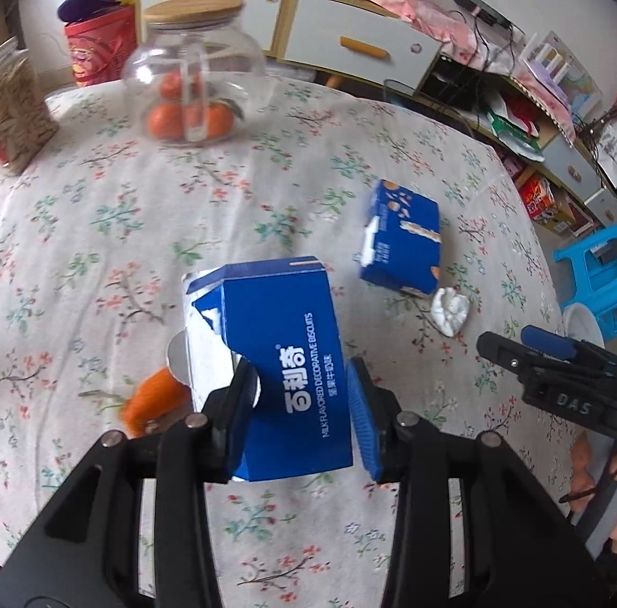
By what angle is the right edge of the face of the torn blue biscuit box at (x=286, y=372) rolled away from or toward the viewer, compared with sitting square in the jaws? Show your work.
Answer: Normal (right, down, forward): (0.14, -0.15, -0.98)
Line between the fingertips: (1.00, 0.01, 0.04)
Result: 6 degrees away from the viewer.
